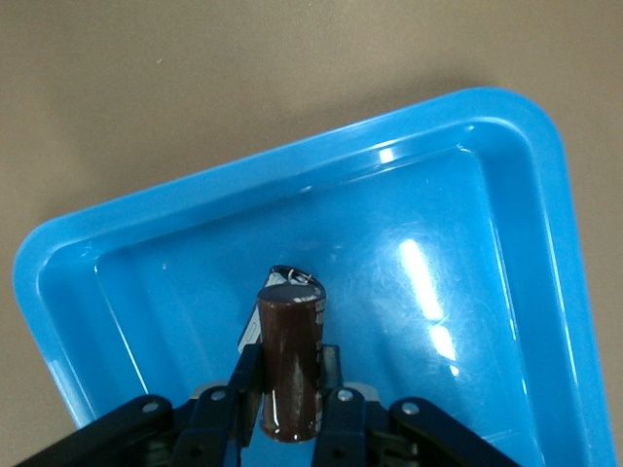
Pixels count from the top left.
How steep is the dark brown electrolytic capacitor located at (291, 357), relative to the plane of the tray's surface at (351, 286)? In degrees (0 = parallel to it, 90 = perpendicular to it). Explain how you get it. Ends: lower (290, 442); upper (292, 282)
Axis, upper to lower (right, down, forward): [-0.02, 1.00, 0.09]
Other normal: [-0.05, 0.20, -0.98]
Result: 6 degrees
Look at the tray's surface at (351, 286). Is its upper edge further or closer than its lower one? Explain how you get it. Normal (right, down, forward): [-0.05, 0.20, -0.98]
Result: Closer
